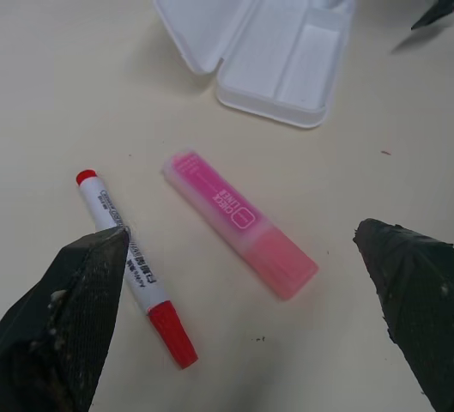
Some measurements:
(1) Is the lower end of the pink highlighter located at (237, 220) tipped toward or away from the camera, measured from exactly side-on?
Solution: toward the camera
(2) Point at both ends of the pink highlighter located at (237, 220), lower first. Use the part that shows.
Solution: (301, 286) and (174, 156)
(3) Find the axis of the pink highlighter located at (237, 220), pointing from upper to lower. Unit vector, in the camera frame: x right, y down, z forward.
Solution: x=0.66, y=0.67, z=-0.34
